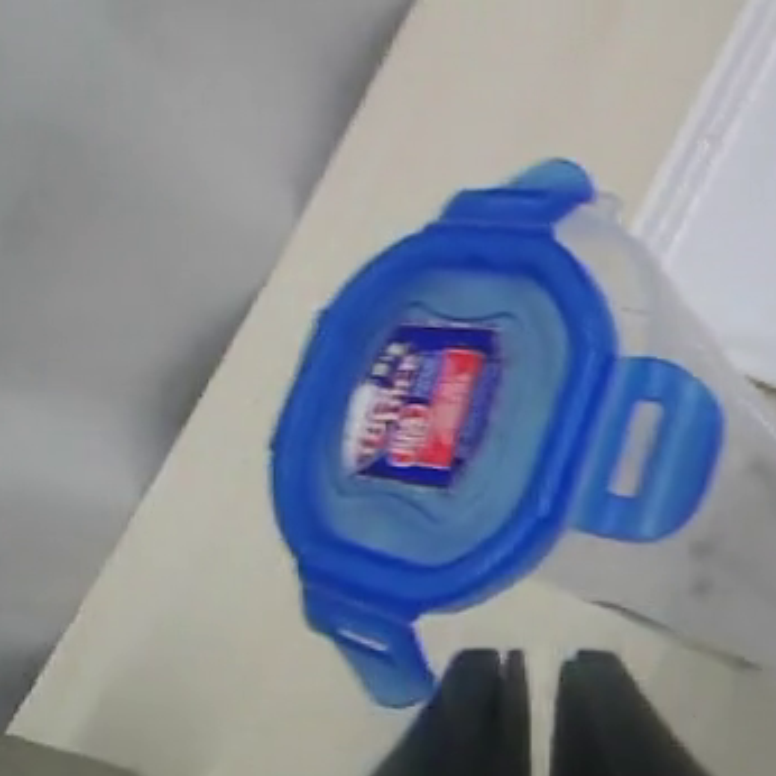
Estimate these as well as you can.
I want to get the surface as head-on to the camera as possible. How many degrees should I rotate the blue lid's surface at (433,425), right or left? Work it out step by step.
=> Normal (right, down, forward): (-0.65, -0.37, -0.66)
Result: Turn it right by 42°.
